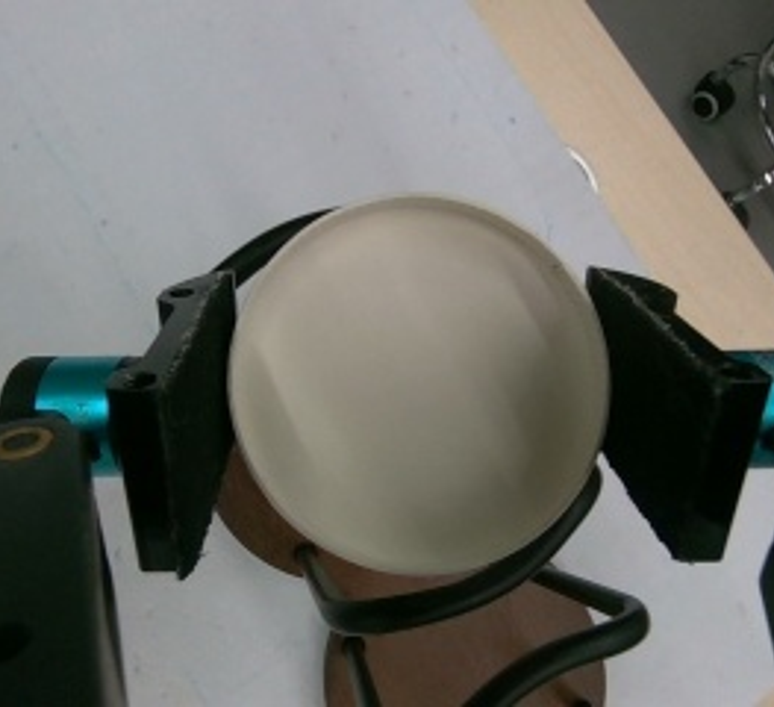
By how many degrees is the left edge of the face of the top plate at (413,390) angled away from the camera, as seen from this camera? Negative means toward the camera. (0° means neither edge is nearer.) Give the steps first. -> Normal (right, down, forward): (0.02, -0.06, -1.00)
Result: -4
